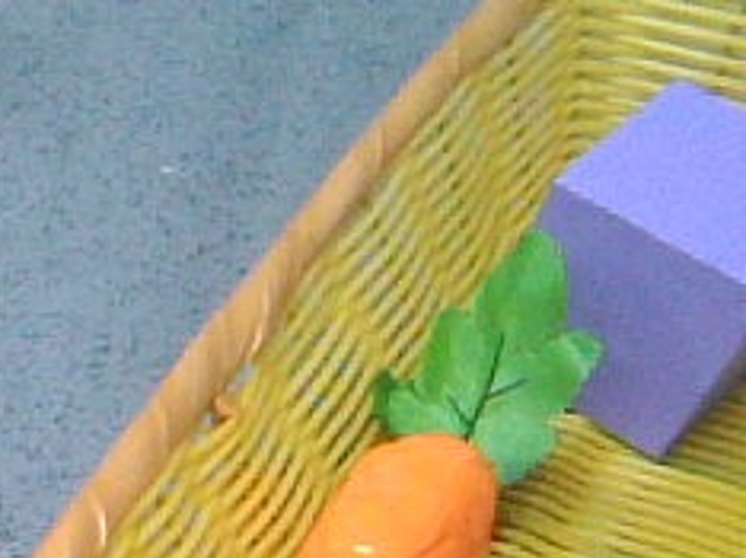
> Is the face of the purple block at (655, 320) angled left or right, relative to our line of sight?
left
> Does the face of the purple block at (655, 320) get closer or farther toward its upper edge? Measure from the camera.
closer
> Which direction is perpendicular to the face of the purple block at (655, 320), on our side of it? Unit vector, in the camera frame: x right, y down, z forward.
[-0.50, 0.48, -0.71]
